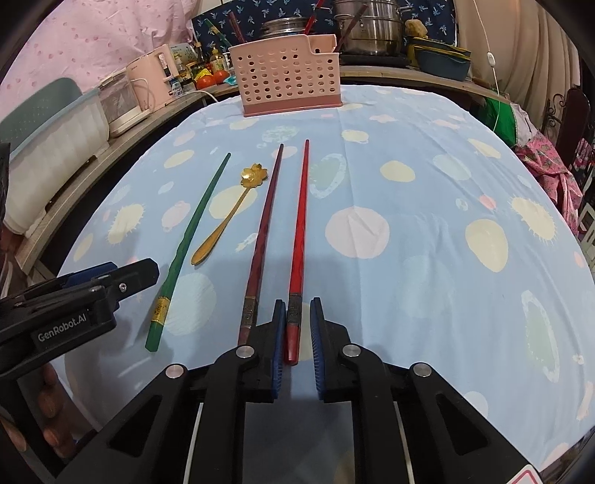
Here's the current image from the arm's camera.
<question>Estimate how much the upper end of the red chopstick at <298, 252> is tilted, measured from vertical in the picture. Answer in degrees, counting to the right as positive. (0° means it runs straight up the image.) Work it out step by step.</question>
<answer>Ends: upper <307, 139>; lower <290, 364>
Result: 4</answer>
